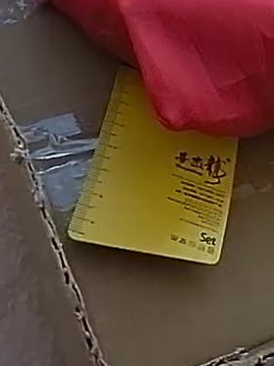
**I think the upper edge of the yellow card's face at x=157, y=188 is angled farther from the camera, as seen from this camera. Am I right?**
Yep

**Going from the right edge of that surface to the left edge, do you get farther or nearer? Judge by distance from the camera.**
Nearer

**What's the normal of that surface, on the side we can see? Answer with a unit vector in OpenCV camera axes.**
x=0.13, y=-0.56, z=-0.82

